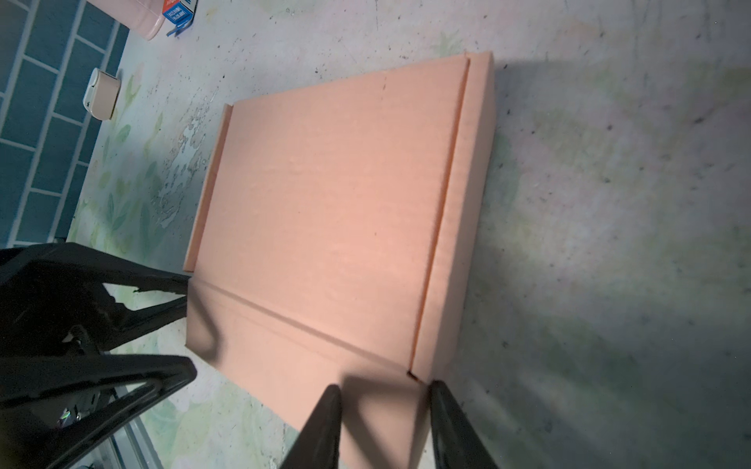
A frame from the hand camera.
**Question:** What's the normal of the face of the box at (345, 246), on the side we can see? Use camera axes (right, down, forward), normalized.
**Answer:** (-0.52, -0.19, -0.83)

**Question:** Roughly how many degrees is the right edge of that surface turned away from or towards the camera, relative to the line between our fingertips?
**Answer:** 30° towards.

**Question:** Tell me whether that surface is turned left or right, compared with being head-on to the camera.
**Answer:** Left.

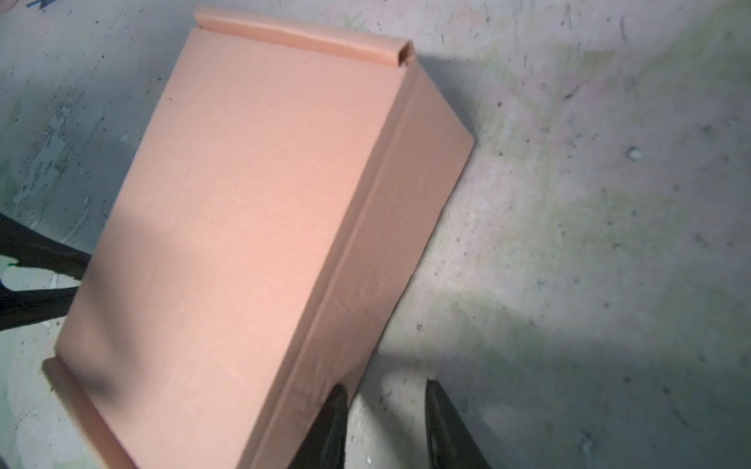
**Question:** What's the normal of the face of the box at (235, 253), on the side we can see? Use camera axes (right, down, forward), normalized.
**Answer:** (-0.37, -0.21, -0.91)

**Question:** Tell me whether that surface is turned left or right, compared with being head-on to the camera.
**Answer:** Left.

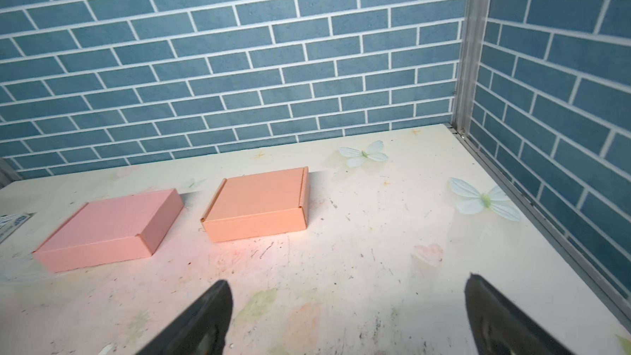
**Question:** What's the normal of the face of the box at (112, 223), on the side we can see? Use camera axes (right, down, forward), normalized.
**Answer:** (-0.17, -0.79, -0.59)

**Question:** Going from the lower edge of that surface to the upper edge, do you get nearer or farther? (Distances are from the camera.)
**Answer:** Farther.

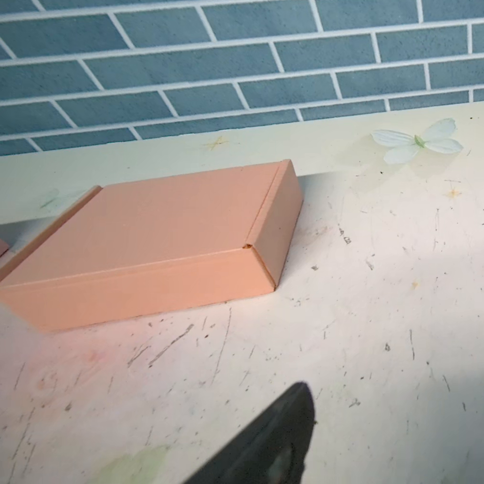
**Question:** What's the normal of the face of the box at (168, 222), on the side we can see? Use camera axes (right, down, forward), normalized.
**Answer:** (-0.42, -0.72, -0.56)

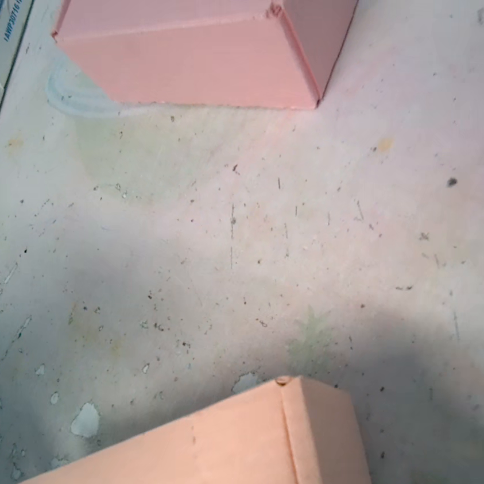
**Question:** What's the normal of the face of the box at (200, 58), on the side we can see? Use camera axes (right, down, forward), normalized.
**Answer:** (-0.40, 0.88, -0.25)

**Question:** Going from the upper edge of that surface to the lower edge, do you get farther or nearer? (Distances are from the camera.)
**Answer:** Farther.

